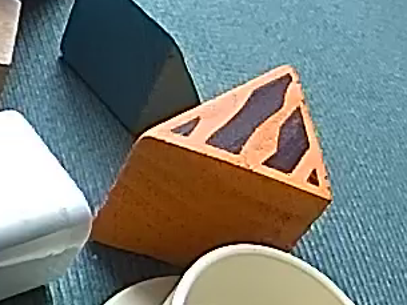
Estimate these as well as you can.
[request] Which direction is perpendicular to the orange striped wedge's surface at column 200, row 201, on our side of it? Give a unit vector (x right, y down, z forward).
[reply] (0.12, 0.66, -0.74)
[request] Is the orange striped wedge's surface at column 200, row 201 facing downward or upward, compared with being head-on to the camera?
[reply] down
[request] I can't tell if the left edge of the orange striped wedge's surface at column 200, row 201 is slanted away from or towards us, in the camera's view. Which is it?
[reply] towards
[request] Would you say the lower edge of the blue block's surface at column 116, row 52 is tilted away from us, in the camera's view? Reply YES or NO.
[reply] YES
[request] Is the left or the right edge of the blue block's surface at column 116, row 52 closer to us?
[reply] right
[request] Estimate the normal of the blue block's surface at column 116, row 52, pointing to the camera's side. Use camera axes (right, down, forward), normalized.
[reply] (-0.59, 0.23, -0.77)
